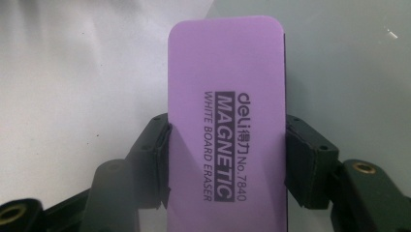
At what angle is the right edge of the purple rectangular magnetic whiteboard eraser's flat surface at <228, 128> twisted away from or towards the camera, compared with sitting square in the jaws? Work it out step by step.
Normal (right, down, forward): x=-0.09, y=-0.03, z=-1.00
Line between the fingertips: x=1.00, y=0.01, z=0.01
Result: towards the camera by 6°
